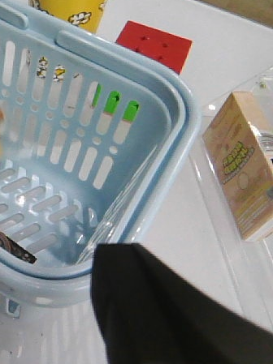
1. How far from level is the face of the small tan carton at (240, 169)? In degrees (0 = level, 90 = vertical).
89 degrees.
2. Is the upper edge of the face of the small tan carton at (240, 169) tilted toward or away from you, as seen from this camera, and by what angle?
Away by 3 degrees.
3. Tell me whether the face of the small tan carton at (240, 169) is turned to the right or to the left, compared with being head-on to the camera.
Left.
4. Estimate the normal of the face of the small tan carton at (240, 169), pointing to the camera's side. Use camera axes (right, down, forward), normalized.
(-0.93, -0.03, -0.37)
